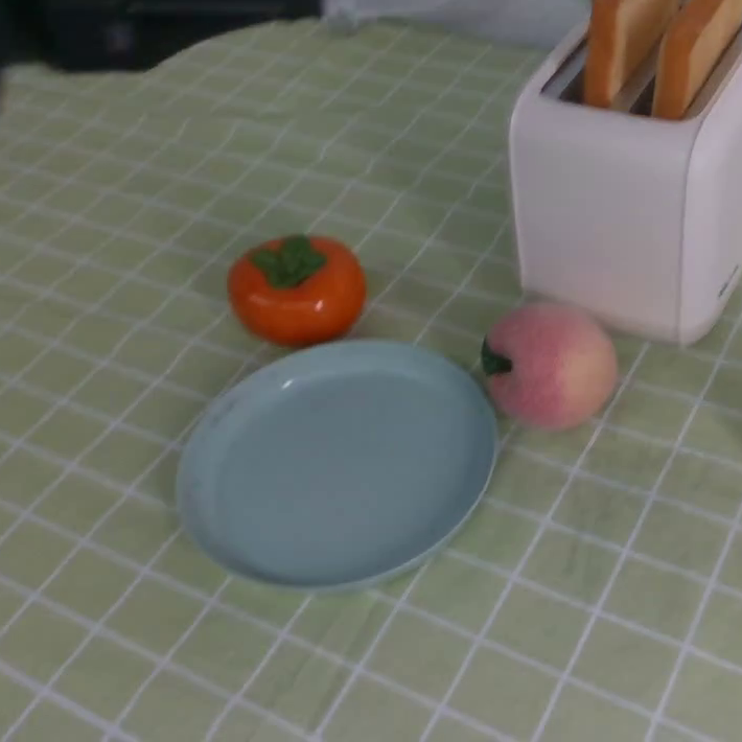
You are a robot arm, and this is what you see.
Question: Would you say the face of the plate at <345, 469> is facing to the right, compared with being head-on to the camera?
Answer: no

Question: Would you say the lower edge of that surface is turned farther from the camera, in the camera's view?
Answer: no

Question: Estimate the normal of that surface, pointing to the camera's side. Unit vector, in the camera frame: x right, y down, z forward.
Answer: (-0.22, -0.67, -0.71)

